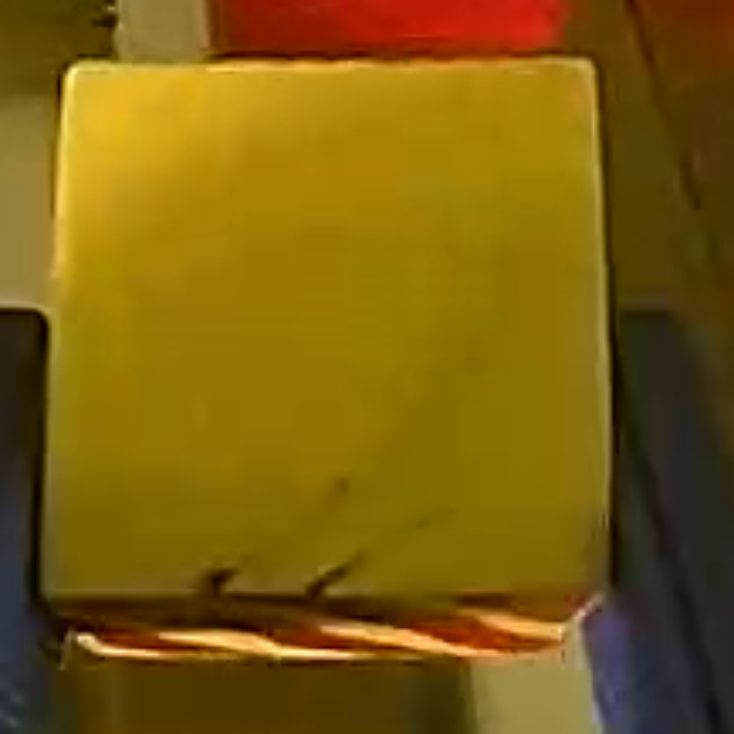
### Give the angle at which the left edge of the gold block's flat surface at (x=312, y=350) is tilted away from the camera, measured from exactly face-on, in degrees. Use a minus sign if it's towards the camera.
0

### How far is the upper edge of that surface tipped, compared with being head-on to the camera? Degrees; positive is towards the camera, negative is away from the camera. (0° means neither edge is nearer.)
-10

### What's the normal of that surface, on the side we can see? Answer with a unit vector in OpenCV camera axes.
x=0.03, y=-0.17, z=-0.98

